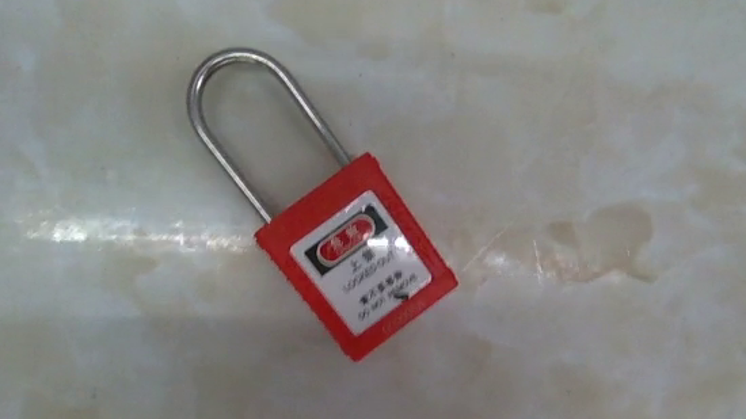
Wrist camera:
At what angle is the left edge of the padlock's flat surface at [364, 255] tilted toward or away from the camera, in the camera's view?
Toward by 7 deg
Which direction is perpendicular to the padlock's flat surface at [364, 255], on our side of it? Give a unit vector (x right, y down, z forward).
(0.13, 0.00, -0.99)
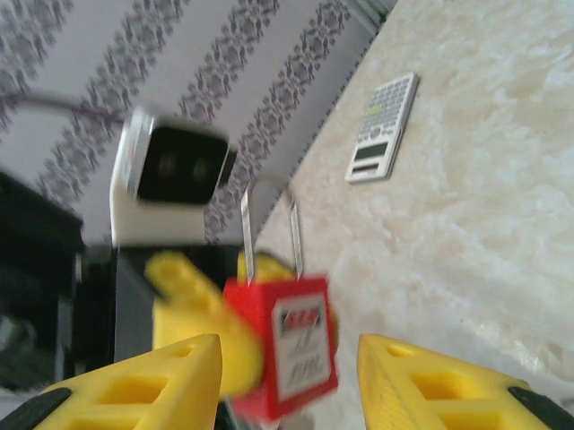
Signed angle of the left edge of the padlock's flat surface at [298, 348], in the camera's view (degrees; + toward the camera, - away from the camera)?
47
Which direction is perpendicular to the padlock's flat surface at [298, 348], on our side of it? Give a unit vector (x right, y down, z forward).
(0.71, -0.15, -0.69)
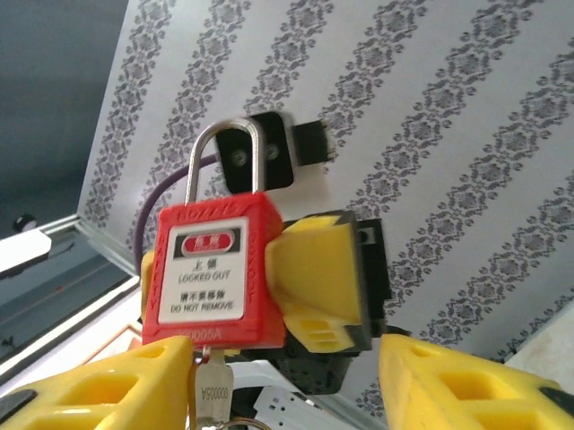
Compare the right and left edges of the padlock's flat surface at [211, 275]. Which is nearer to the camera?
Right
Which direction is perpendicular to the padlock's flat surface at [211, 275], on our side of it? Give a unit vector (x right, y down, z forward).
(-0.29, -0.35, -0.89)
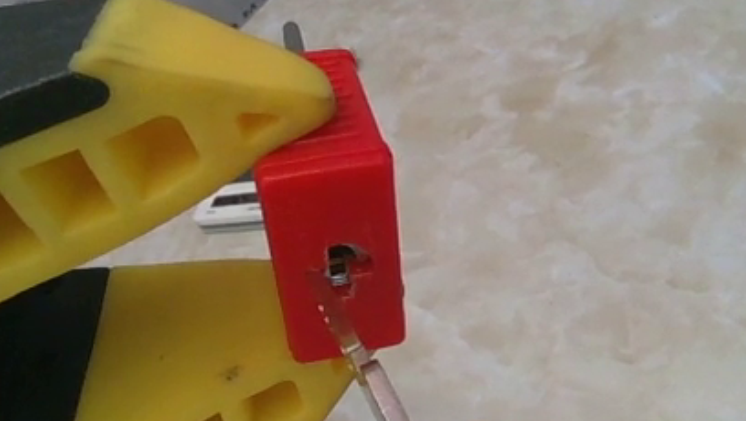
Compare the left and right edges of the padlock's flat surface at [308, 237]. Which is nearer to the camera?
Left
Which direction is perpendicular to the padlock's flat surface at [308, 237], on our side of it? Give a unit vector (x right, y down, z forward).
(0.20, 0.51, -0.84)
